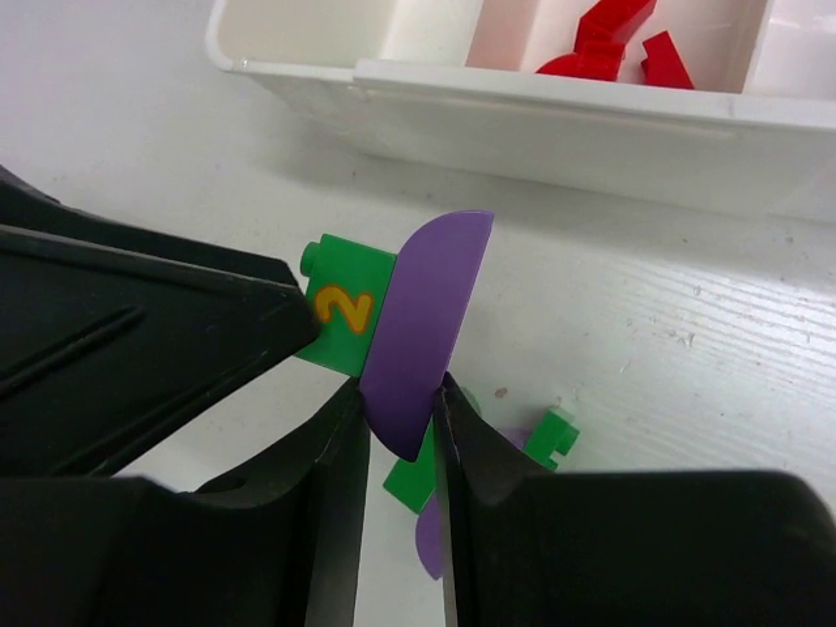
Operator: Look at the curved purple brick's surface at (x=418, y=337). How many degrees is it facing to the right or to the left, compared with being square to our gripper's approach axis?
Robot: 2 deg to the left
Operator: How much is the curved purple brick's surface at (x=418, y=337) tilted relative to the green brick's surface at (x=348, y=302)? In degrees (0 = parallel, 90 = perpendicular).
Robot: 6 deg
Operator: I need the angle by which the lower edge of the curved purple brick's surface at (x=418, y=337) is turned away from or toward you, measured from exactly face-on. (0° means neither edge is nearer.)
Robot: 10 deg away from me
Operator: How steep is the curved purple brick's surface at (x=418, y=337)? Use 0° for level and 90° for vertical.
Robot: 23 deg
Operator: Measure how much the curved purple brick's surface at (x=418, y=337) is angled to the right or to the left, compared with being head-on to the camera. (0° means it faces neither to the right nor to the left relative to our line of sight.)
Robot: 2 deg to the left
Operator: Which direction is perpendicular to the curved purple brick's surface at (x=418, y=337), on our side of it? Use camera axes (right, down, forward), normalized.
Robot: x=-0.04, y=0.13, z=-0.99
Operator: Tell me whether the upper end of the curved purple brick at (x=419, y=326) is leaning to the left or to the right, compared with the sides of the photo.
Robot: To the right
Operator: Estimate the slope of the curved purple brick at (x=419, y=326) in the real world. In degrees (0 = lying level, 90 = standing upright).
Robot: 6 deg
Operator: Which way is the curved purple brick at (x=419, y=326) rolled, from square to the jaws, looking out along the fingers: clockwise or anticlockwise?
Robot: Clockwise
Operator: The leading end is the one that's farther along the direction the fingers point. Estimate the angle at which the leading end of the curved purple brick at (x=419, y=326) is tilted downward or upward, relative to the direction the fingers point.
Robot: 48 deg upward
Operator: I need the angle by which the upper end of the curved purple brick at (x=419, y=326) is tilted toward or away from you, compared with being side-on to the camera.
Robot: 9 deg toward me
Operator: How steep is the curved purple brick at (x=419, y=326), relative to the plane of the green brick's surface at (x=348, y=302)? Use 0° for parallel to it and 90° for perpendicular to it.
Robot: 1 deg
